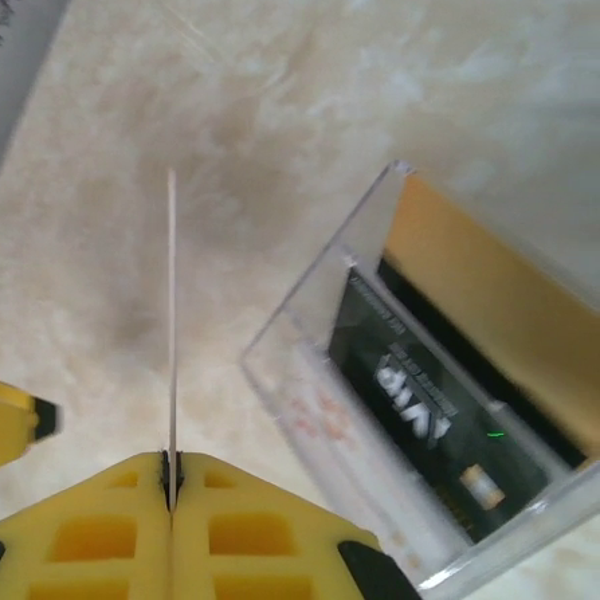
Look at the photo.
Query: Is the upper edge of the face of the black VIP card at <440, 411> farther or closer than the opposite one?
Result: closer
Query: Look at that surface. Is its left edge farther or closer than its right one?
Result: farther
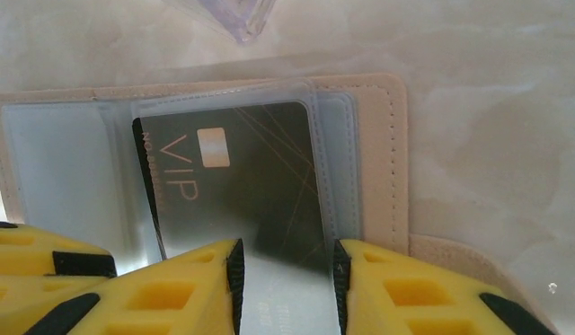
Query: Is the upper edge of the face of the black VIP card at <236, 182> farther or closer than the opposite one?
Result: closer
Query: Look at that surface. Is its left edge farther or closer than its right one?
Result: farther
